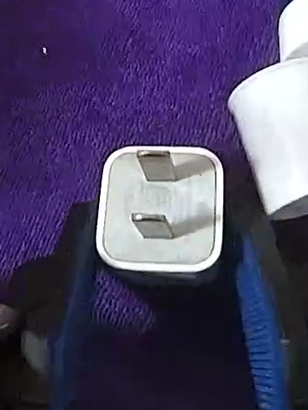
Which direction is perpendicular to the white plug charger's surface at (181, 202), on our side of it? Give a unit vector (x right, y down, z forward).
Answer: x=-0.07, y=-0.28, z=-0.96
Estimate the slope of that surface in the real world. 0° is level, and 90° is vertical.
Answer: 4 deg
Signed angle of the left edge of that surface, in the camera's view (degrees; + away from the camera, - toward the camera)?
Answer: 1
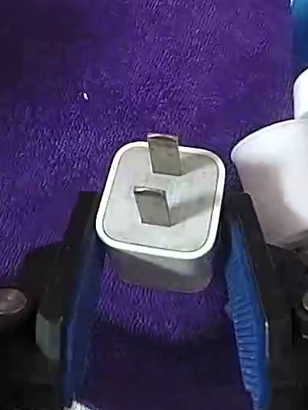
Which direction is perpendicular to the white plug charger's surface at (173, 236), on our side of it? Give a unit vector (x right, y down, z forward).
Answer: x=-0.06, y=-0.36, z=-0.93
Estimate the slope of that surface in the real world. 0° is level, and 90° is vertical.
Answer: 5 deg
